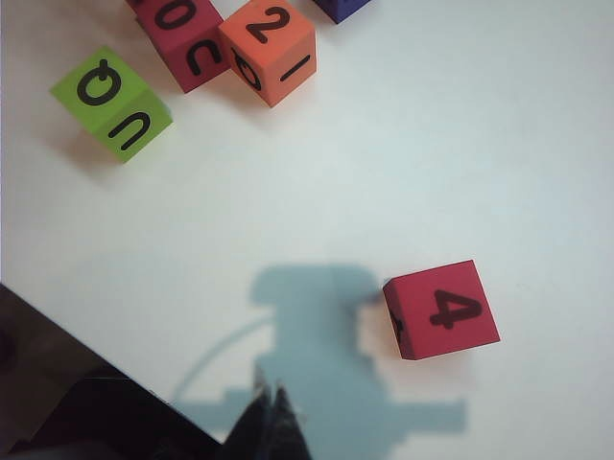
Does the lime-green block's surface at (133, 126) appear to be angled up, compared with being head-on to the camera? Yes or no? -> no
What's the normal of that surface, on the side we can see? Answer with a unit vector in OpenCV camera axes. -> (0.72, 0.66, -0.20)
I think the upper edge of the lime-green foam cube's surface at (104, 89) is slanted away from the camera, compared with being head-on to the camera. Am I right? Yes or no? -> yes
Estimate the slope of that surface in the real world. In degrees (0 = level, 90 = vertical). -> 0°
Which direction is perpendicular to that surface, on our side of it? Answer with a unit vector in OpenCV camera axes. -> (-0.03, -0.26, -0.96)
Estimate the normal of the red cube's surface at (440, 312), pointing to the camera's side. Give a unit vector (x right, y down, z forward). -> (-0.04, -0.27, -0.96)
